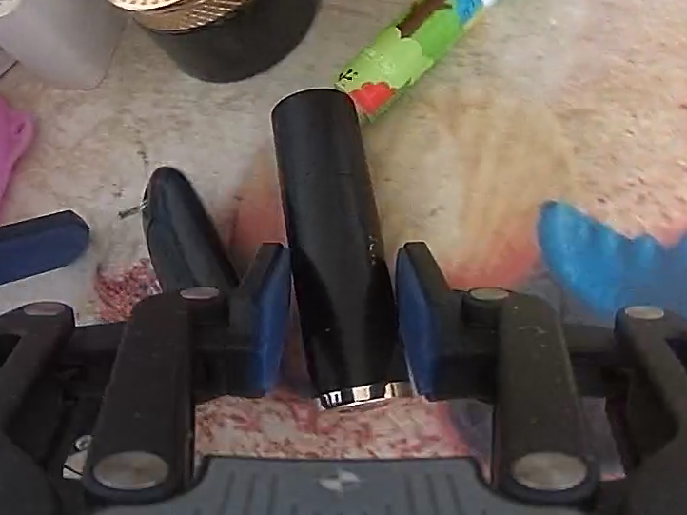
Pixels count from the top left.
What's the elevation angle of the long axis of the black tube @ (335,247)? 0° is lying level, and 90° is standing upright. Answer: 2 degrees
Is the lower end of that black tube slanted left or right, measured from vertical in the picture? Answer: Right
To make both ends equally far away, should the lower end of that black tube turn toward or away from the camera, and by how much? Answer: Turn it away from the camera by 22 degrees
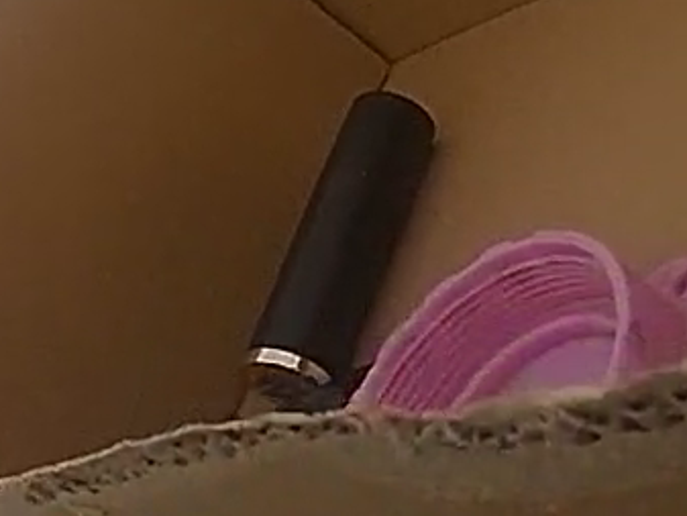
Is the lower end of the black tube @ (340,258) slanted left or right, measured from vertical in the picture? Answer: Left
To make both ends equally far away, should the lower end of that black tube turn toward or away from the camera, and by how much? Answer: Turn it away from the camera by 28 degrees
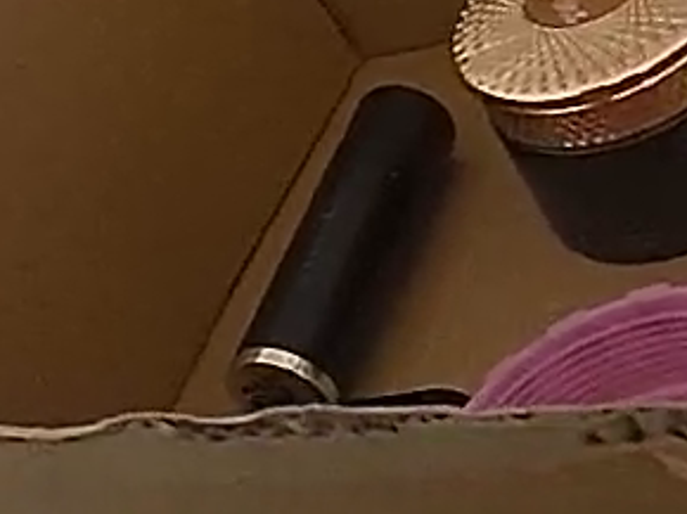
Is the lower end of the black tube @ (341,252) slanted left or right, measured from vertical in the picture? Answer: Left
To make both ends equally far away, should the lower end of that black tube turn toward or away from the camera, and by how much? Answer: Turn it away from the camera by 37 degrees
